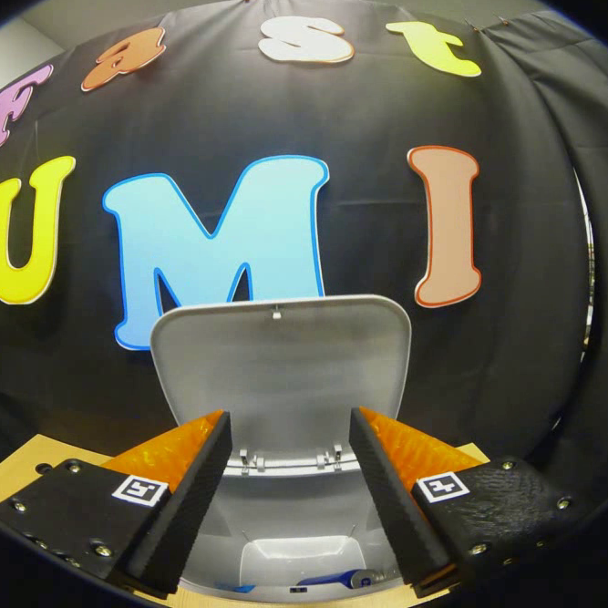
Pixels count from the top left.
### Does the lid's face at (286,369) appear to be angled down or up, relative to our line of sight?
down

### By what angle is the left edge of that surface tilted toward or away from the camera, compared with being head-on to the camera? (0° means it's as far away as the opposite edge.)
1 degree toward

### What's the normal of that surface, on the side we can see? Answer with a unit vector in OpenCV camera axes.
[0.08, 0.33, -0.94]

